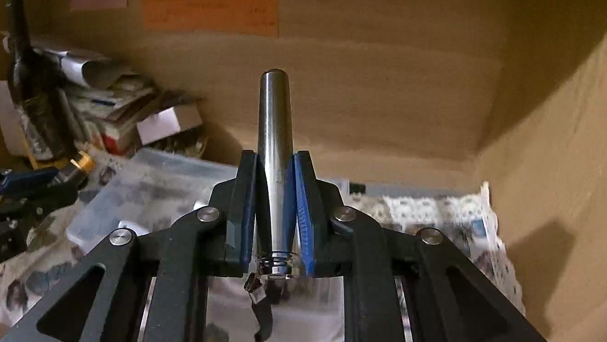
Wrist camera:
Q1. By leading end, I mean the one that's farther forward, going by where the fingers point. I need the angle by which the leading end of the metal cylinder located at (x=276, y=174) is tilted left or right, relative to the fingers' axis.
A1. Left by 1°

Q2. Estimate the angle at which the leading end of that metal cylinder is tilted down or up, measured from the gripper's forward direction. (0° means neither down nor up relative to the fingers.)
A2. Up by 32°

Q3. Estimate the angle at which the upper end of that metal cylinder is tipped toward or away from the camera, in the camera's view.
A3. Away from the camera by 31°

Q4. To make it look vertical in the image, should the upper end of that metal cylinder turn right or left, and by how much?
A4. Turn it right by 1°

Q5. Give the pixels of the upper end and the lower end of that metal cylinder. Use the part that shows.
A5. (x=273, y=69) and (x=278, y=278)

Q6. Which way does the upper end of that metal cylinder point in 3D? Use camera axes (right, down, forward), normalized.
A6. x=-0.08, y=-0.89, z=0.46

